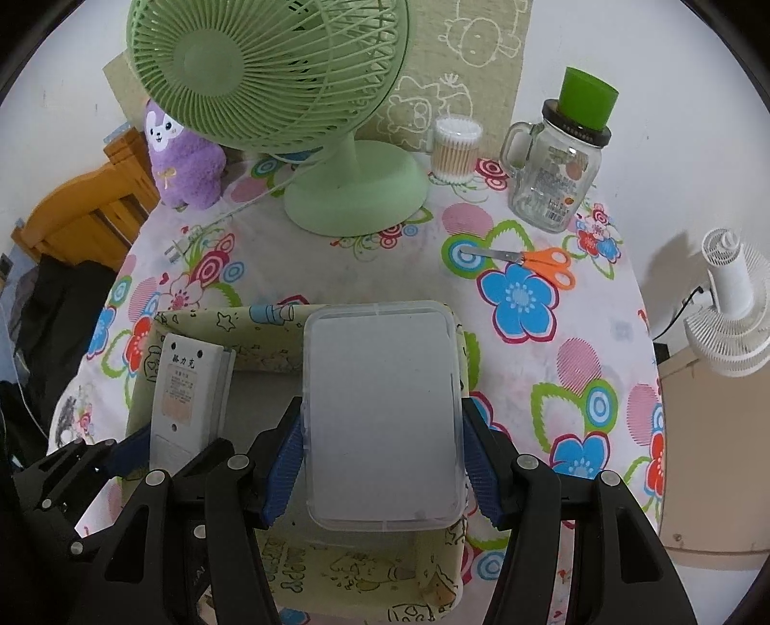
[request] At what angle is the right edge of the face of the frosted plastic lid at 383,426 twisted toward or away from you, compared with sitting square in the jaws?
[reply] Toward by 5 degrees
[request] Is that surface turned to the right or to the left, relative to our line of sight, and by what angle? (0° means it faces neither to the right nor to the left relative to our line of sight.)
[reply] Left by 5 degrees
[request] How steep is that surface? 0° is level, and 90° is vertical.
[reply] 9 degrees
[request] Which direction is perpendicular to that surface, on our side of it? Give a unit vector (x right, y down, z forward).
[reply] [-0.08, -0.31, -0.95]
